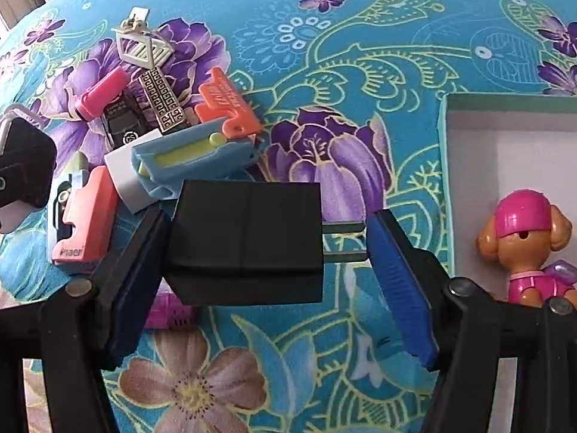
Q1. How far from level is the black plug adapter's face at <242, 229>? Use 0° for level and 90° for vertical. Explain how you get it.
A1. Normal (right, down, forward): (-0.02, -0.45, -0.89)
Up: (-0.11, -0.44, -0.89)
Result: 5 degrees

